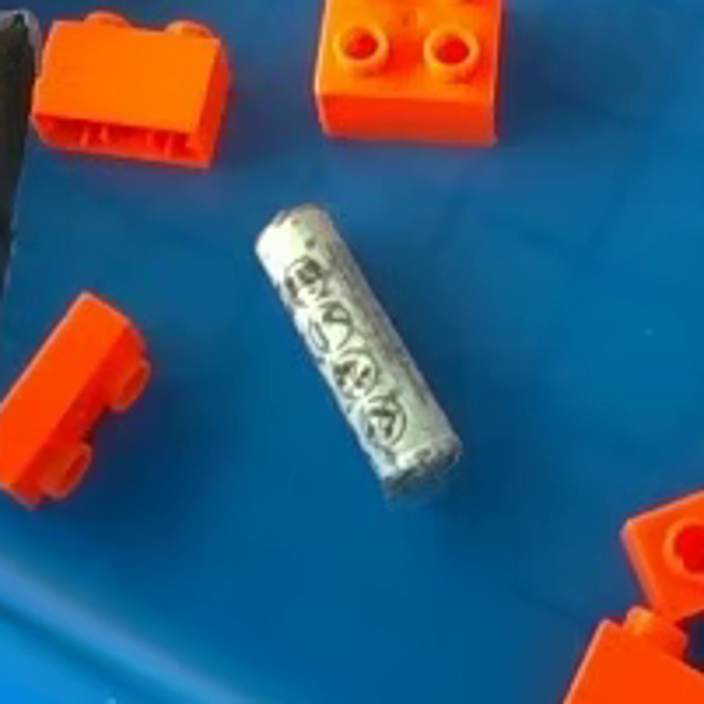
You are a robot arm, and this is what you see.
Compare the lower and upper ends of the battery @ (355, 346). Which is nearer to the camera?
the lower end
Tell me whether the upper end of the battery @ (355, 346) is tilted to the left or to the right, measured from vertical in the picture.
to the left
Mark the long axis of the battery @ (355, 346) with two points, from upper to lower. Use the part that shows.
(284, 214) and (429, 484)
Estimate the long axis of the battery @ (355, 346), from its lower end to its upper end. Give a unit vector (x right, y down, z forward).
x=-0.46, y=-0.84, z=0.30
